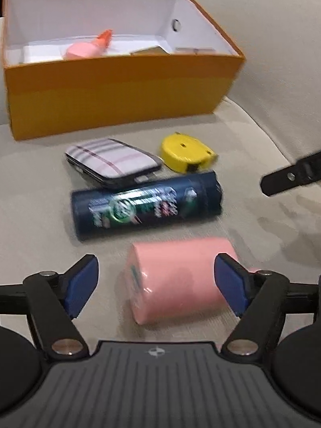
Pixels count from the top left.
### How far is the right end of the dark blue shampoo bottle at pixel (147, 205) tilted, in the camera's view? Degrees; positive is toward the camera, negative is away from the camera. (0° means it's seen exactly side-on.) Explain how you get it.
Ends: right (222, 190); left (72, 219)
Axis, left to right (right, down, forward): x=0.93, y=-0.20, z=0.32
Result: -18

